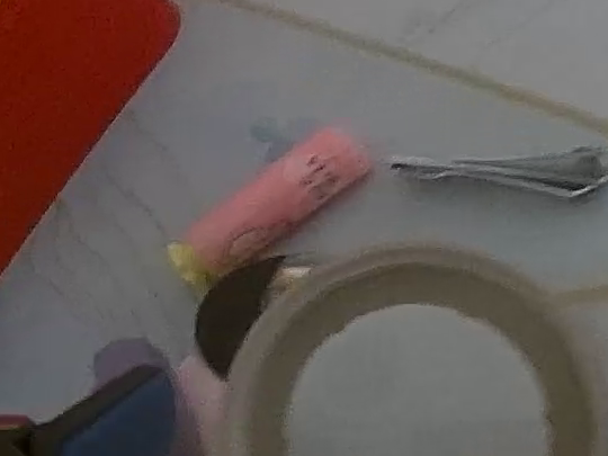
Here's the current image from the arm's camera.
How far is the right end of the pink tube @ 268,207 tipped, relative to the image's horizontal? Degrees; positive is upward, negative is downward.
37
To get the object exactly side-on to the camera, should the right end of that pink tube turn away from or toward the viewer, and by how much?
turn it away from the viewer by 9°
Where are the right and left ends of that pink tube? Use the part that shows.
357,140 and 180,274
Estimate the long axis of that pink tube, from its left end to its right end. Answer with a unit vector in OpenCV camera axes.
(0.80, -0.59, -0.13)
